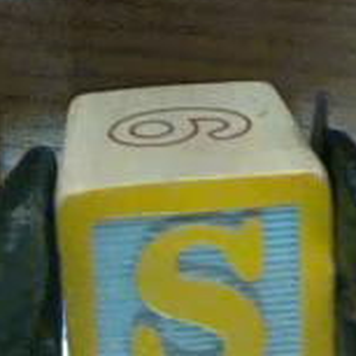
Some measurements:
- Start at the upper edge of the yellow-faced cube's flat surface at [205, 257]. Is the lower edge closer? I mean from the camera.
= Nope
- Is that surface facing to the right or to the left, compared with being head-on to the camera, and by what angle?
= To the right by 7 deg
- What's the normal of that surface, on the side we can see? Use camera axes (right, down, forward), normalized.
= x=0.07, y=0.36, z=-0.93
